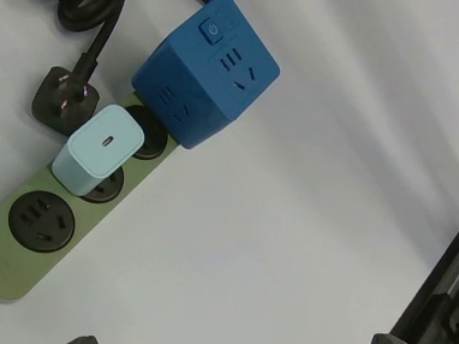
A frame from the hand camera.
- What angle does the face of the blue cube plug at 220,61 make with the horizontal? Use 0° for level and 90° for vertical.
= 3 deg
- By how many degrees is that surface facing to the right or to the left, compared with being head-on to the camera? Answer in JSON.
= {"direction": "right", "degrees": 32}
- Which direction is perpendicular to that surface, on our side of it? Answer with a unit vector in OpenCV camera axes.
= [0.50, -0.24, -0.83]
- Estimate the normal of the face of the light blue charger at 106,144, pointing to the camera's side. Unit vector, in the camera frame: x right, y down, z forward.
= [0.50, -0.24, -0.83]
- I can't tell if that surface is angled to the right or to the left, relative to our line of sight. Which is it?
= right
